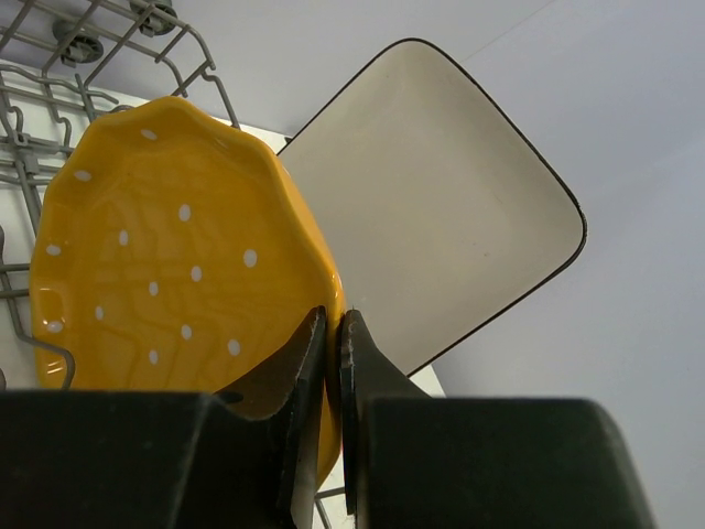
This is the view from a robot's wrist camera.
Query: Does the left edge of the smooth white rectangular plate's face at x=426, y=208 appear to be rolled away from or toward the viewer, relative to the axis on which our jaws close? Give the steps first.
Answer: Normal (right, down, forward): (-0.37, -0.01, -0.93)
Line between the fingertips: (1.00, 0.01, 0.00)
Result: Away
